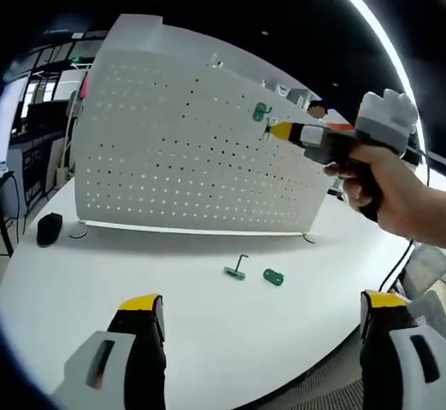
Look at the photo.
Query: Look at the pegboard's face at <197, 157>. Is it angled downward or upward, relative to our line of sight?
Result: down
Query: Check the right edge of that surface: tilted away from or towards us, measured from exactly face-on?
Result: away
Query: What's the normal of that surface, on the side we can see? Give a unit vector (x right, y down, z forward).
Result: x=0.32, y=0.43, z=-0.84
